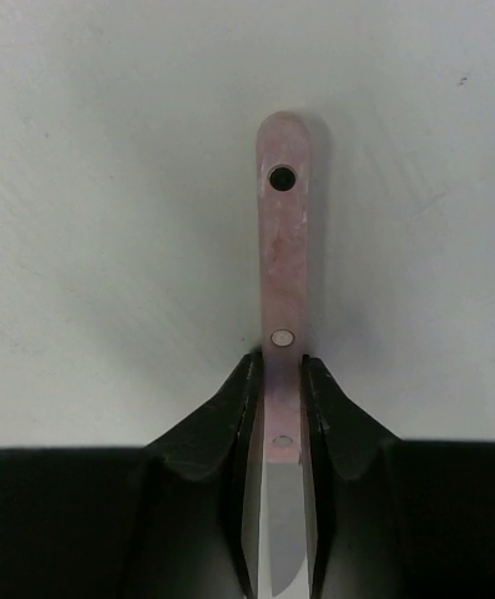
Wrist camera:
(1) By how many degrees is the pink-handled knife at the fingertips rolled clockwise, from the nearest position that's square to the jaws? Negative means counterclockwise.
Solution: 1
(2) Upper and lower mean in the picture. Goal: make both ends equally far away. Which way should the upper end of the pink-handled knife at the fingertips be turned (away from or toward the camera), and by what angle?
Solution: Turn it 40 deg away from the camera
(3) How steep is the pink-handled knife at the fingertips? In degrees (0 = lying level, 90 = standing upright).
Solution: 2 deg
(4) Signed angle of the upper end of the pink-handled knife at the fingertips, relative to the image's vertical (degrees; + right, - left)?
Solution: 1
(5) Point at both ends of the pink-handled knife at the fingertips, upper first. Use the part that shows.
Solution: (284, 112) and (281, 462)
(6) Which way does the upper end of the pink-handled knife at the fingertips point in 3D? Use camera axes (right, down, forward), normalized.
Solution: x=-0.03, y=-0.81, z=-0.59
